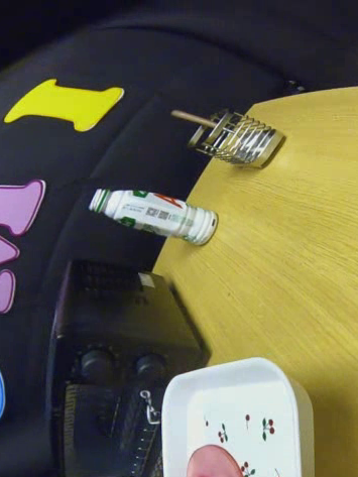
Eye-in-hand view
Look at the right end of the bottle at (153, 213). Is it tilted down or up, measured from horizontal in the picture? Down
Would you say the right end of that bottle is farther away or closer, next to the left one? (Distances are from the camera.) Farther away
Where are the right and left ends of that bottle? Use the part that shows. (214, 231) and (91, 199)
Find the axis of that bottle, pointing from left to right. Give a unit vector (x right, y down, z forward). x=0.91, y=0.32, z=0.25
